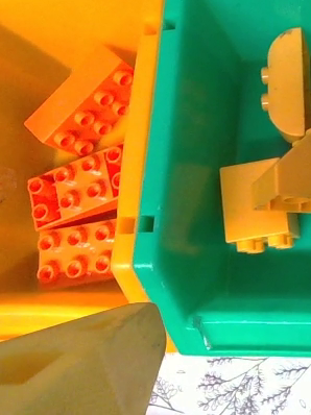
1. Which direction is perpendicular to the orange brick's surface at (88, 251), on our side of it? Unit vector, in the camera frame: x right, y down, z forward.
x=-0.50, y=-0.15, z=-0.85
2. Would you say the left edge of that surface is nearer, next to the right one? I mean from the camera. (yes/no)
No.
